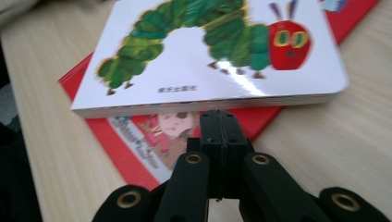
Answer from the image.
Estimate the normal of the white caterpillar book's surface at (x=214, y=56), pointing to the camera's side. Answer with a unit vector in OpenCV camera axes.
[-0.23, -0.48, -0.85]
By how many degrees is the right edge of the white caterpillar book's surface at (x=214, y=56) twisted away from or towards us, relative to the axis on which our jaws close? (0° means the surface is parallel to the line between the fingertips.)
14° towards
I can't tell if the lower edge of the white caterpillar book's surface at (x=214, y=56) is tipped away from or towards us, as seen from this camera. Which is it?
towards
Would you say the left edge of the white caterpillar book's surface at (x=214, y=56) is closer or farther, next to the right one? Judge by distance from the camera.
farther
